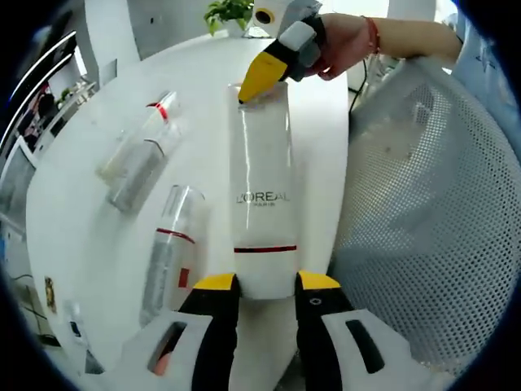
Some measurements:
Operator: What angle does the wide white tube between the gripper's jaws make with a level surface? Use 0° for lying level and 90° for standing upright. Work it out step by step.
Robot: Ends: lower (266,299); upper (259,83)
Axis, upper to lower (right, down, forward): (0.03, 0.99, -0.17)
Up: (-0.01, -0.49, -0.87)
Result: 20°
